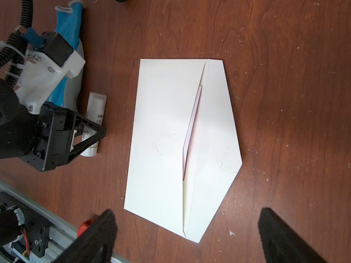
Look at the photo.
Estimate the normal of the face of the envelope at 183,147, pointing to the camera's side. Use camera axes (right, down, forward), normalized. x=-0.47, y=0.06, z=-0.88
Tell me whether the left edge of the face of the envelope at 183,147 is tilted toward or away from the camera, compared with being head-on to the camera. Away.
